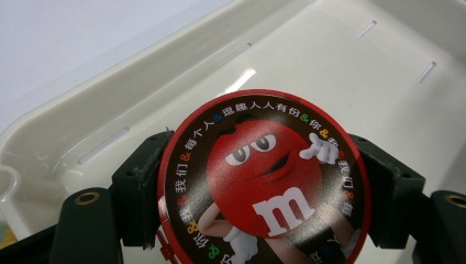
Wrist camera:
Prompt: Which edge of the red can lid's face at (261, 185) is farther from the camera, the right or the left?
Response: the right edge

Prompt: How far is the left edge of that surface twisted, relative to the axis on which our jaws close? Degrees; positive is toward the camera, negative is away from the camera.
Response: 4

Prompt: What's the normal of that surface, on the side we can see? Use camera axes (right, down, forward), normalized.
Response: (0.07, -0.31, -0.95)

